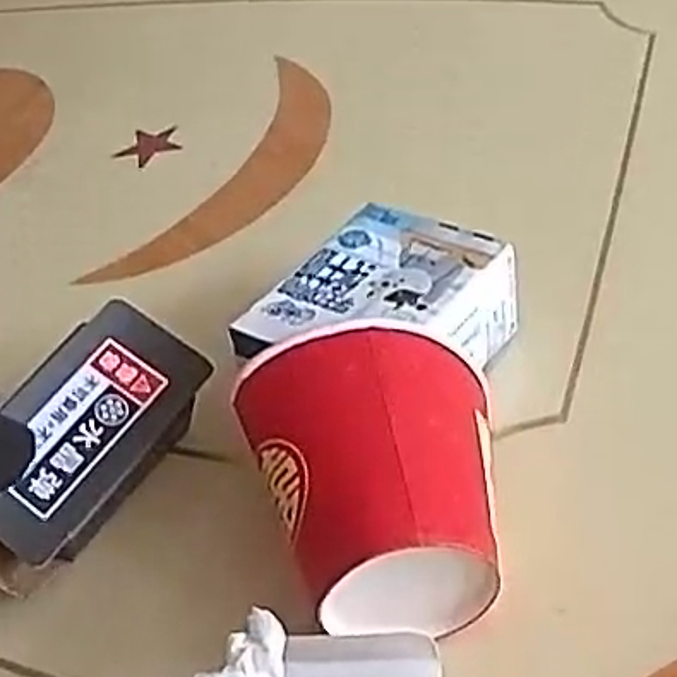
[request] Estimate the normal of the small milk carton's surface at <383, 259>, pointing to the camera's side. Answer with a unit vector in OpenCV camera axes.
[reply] x=-0.16, y=-0.75, z=-0.64
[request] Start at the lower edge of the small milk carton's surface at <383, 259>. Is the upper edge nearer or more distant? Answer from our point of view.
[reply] More distant
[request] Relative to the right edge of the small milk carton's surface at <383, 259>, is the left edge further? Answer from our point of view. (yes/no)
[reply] Yes
